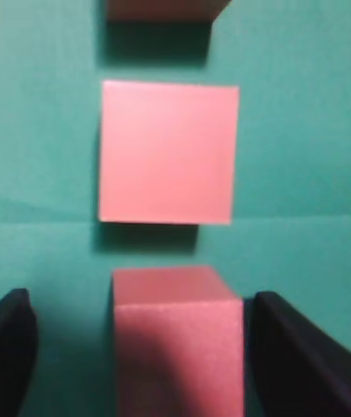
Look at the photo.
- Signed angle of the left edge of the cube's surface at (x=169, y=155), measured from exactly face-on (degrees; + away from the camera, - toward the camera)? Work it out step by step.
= Normal (right, down, forward): [0.14, 0.14, -0.98]
Result: -7
